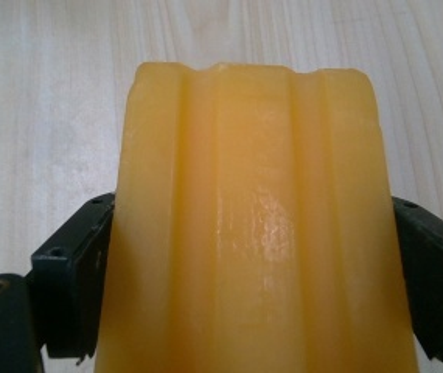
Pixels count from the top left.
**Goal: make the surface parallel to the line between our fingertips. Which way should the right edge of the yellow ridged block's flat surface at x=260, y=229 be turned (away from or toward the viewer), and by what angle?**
Turn it away from the viewer by 1 degree

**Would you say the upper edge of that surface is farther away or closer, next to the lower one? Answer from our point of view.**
Farther away

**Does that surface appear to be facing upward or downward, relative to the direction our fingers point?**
Up

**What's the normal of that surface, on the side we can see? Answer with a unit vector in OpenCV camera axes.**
[0.01, -0.27, -0.96]

